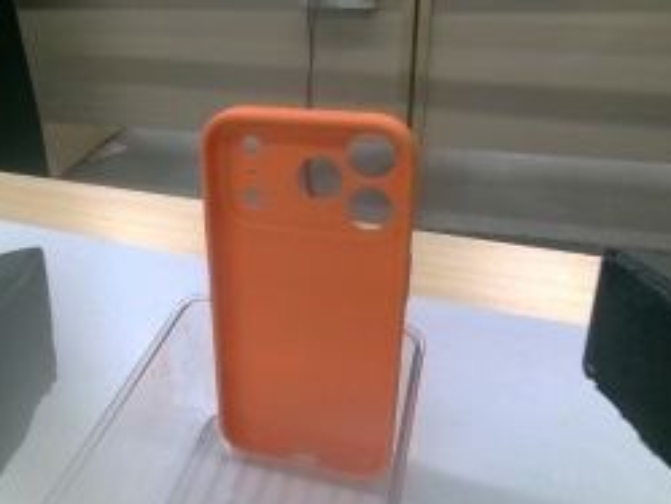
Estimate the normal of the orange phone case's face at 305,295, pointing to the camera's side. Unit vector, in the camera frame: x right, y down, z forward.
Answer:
[-0.17, 0.39, -0.91]
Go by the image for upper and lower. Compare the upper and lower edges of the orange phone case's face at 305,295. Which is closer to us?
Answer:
upper
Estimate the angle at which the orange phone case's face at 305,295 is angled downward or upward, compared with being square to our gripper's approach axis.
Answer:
4 degrees down
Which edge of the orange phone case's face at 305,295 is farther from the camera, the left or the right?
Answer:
left
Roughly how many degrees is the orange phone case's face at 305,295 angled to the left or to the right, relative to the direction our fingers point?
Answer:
16 degrees left
